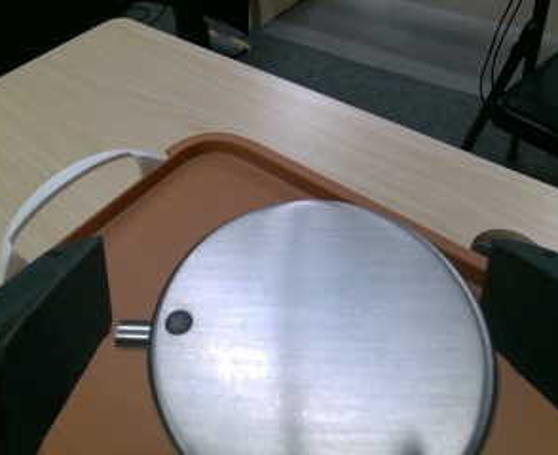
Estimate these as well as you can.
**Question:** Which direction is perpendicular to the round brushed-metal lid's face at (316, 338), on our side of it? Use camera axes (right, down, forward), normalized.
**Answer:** (-0.03, -0.61, -0.80)

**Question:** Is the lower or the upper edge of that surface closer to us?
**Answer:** lower

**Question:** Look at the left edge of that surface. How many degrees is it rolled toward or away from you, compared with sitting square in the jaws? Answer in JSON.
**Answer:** {"direction": "away", "degrees": 5}

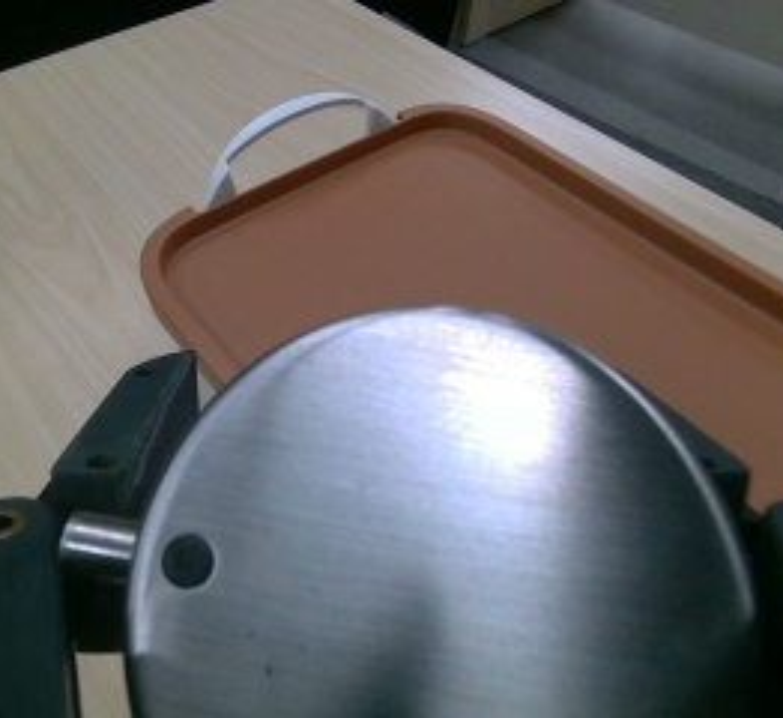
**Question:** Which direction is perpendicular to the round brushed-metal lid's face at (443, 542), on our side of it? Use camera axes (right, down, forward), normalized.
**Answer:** (0.09, -0.43, -0.90)

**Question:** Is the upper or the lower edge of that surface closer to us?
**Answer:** lower

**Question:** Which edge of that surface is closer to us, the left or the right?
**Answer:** left

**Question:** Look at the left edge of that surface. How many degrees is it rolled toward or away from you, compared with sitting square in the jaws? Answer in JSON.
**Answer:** {"direction": "away", "degrees": 1}

